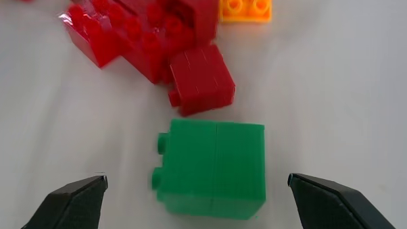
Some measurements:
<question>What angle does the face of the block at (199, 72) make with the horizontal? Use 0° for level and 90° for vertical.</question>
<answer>1°</answer>
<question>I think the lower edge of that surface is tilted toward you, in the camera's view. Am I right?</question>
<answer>Yes</answer>
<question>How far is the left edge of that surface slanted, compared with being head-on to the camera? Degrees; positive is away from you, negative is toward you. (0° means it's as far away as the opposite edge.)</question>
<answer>2</answer>
